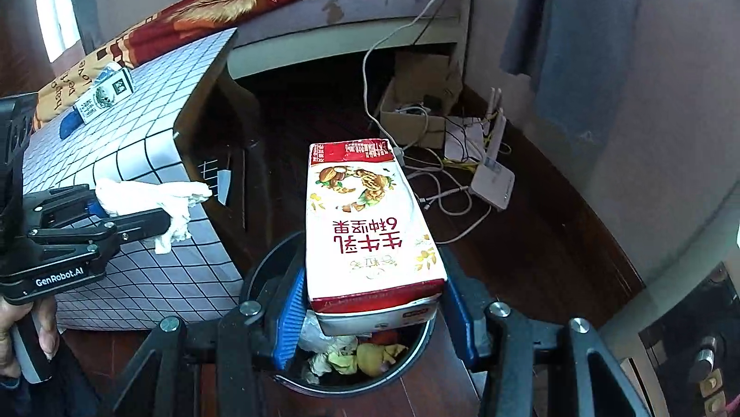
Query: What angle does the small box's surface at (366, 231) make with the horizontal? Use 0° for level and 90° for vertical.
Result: 7 deg.
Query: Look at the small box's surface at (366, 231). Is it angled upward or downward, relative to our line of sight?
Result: Up.
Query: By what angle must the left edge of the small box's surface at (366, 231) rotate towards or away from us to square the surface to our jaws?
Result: Turn it 2 deg towards us.
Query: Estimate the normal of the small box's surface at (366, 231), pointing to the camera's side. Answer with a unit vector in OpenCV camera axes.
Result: x=-0.04, y=-0.71, z=-0.70
